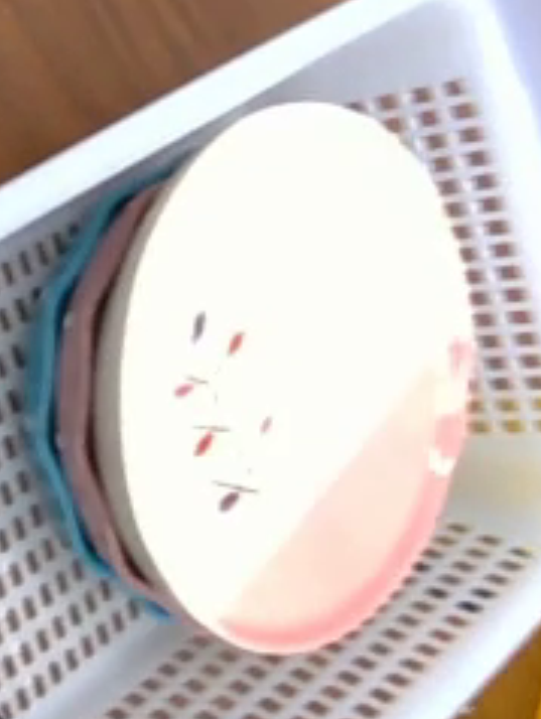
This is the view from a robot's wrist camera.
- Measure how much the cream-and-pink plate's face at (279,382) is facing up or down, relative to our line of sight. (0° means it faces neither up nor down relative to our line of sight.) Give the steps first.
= Normal (right, down, forward): [0.78, 0.07, -0.62]
Result: 8 degrees down
